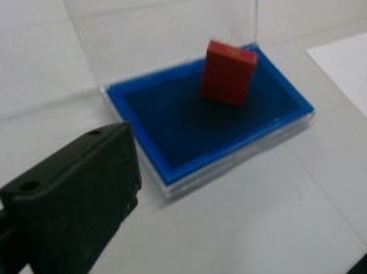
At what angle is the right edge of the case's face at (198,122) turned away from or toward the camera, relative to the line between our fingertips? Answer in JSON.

{"direction": "away", "degrees": 16}

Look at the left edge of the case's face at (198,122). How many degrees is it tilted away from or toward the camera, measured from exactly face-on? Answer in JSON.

{"direction": "toward", "degrees": 7}

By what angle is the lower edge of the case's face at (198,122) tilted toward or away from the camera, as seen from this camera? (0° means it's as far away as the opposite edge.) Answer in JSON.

{"direction": "toward", "degrees": 37}

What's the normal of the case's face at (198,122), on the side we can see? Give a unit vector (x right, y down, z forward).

(0.05, -0.56, -0.83)

